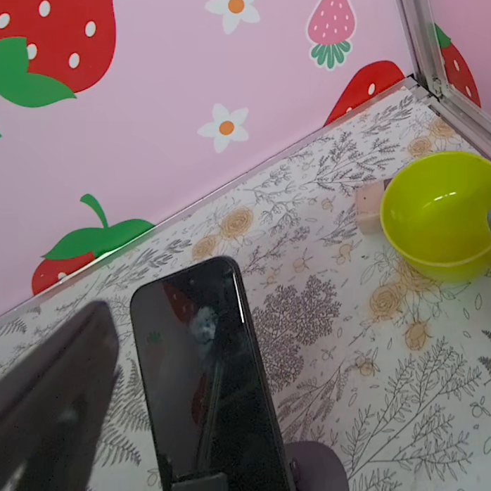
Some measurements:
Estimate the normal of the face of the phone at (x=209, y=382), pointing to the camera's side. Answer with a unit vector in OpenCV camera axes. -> (-0.33, 0.15, -0.93)
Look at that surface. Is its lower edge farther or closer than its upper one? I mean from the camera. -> Farther.
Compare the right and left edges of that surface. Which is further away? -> Left.
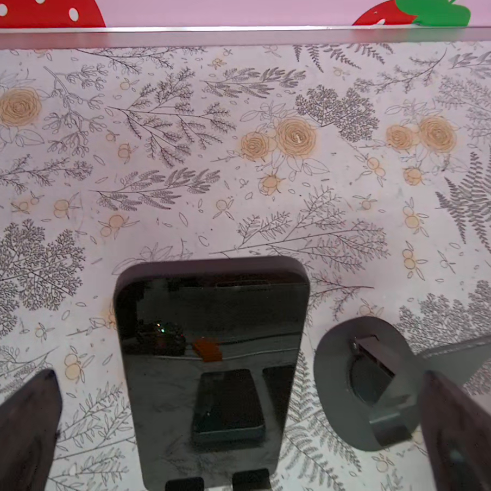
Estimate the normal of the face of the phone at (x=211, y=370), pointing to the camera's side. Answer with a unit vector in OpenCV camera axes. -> (0.13, 0.64, -0.76)
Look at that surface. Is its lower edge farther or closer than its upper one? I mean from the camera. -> Farther.
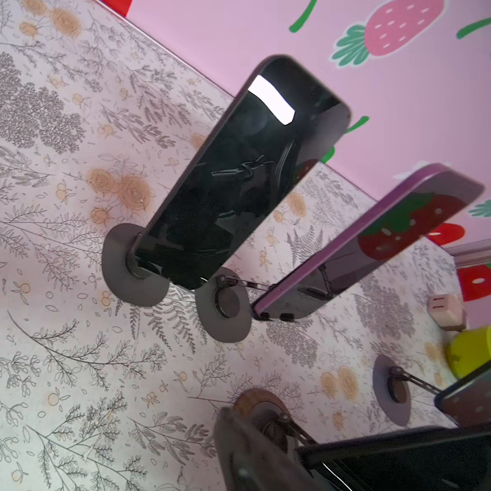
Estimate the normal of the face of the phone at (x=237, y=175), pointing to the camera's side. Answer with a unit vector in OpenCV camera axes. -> (0.42, 0.52, -0.74)
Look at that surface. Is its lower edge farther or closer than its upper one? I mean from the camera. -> Farther.
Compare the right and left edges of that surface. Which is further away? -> Right.
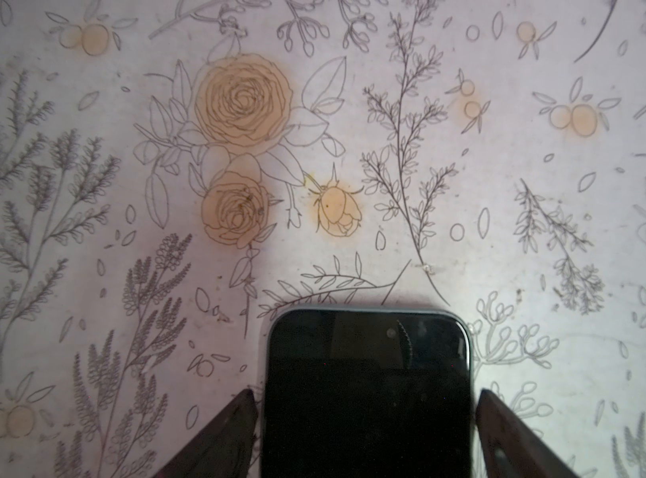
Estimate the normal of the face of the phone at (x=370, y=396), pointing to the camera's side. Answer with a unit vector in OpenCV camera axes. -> (-0.15, -0.08, -0.98)
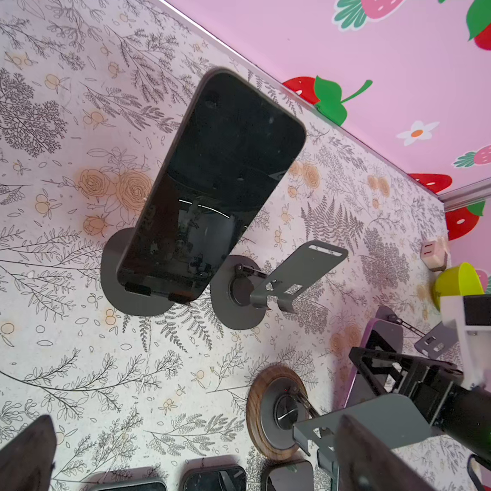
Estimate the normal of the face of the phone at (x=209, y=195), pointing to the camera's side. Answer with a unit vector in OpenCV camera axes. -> (0.32, 0.61, -0.72)
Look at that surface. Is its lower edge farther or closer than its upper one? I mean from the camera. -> Farther.
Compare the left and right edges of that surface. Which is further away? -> Right.
